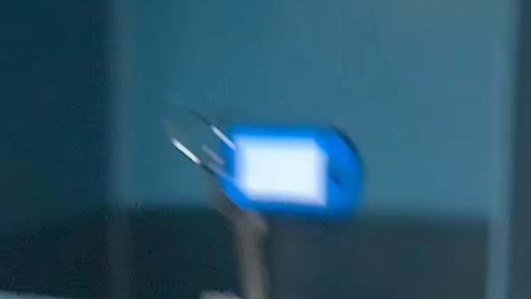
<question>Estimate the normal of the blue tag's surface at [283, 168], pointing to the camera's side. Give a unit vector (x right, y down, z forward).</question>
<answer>[-0.73, -0.25, -0.63]</answer>
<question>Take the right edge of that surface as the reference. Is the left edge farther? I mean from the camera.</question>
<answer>Yes.</answer>
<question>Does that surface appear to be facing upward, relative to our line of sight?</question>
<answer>Yes.</answer>
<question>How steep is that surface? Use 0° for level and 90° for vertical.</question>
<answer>7 degrees.</answer>
